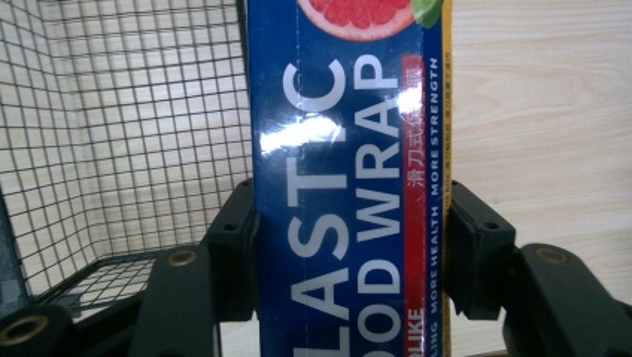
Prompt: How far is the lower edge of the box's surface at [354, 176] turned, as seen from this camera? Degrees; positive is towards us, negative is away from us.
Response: -4

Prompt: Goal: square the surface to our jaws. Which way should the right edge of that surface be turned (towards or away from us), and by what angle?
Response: turn it away from us by 4 degrees

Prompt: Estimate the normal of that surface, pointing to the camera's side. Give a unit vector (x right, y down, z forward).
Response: x=-0.07, y=0.07, z=-0.99

